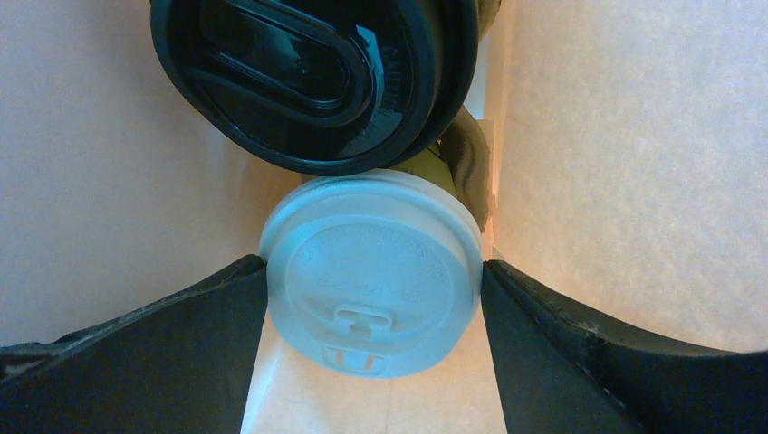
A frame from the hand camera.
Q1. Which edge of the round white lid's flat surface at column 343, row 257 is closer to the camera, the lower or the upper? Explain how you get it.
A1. Normal (right, down, forward): x=-0.03, y=0.39, z=-0.92
Result: Upper.

